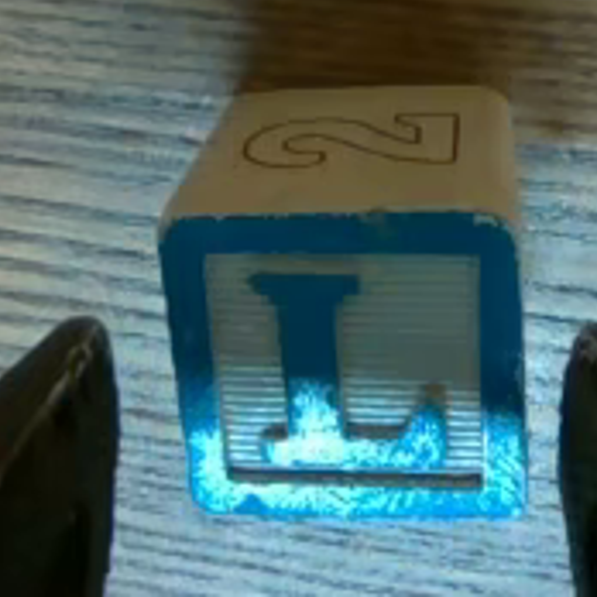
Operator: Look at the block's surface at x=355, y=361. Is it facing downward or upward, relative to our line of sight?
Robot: down
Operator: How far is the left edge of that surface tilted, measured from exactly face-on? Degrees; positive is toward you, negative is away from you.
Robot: -6
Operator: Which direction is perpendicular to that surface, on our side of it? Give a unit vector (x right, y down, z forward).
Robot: [-0.13, 0.41, -0.90]
